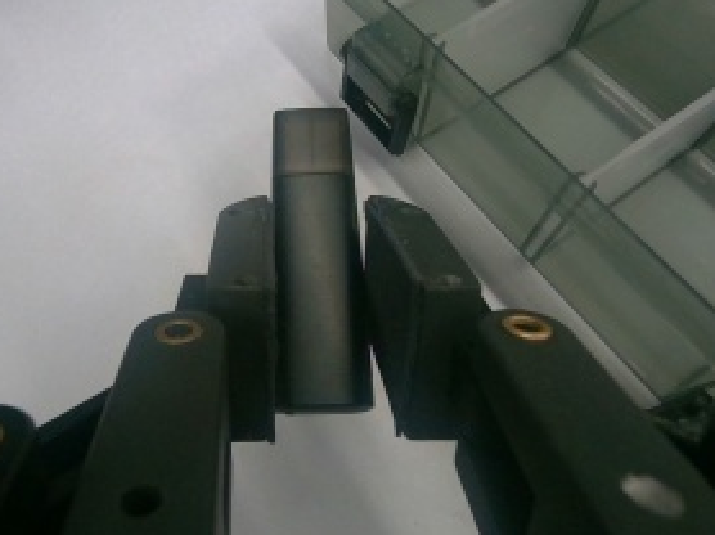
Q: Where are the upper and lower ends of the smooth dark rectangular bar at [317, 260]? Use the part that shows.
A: [311, 107] and [323, 413]
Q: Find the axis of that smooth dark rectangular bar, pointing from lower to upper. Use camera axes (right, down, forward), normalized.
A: [-0.06, -0.93, 0.36]
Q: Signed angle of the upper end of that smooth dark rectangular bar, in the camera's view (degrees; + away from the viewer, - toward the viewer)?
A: 23
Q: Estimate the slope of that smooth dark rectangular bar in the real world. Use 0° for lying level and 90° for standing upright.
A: 1 degree
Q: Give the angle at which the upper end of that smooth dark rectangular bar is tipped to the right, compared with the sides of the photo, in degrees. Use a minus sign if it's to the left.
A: -2
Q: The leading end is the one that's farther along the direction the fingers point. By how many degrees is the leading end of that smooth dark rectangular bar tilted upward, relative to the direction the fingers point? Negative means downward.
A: 50
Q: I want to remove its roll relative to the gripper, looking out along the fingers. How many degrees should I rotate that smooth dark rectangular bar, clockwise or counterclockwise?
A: turn it CW by 1 degree
